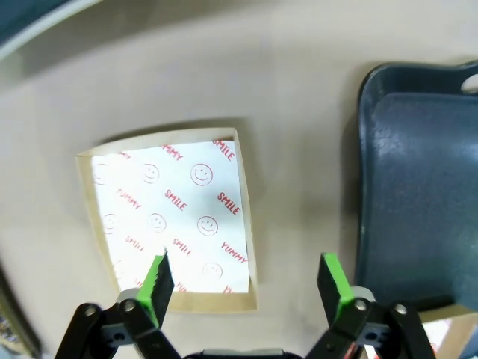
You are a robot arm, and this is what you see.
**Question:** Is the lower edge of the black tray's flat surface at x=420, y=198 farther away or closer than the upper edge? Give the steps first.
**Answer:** Normal (right, down, forward): [-0.13, 0.24, -0.96]
Result: Farther away

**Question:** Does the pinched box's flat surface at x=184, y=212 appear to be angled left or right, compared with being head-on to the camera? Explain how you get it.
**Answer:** Normal (right, down, forward): [-0.11, 0.27, -0.96]
Result: Left

